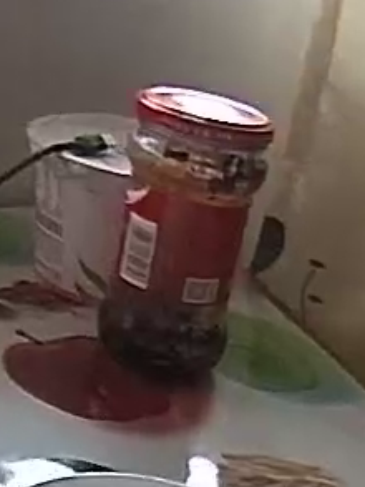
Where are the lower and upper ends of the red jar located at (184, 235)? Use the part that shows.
(152, 376) and (213, 93)

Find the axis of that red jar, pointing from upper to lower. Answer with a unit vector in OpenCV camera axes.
x=-0.22, y=0.92, z=0.33

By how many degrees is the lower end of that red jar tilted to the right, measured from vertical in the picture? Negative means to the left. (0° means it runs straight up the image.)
-12

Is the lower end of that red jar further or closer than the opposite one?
further

